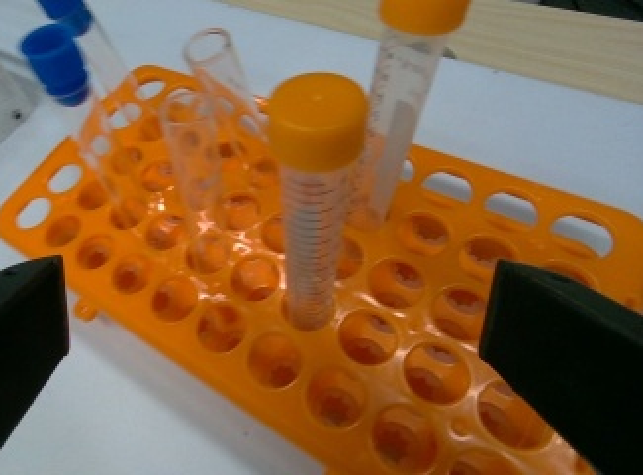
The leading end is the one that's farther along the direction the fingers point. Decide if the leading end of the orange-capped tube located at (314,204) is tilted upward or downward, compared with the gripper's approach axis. Downward
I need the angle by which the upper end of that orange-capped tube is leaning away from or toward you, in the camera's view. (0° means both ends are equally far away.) 53° toward me
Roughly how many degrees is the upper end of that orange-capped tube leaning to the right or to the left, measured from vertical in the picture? 3° to the right
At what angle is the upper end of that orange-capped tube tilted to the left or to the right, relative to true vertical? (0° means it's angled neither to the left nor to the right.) 6° to the right
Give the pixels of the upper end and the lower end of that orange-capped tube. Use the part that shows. (320,73) and (307,329)
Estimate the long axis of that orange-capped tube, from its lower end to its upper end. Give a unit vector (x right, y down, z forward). (0.05, -0.61, -0.79)
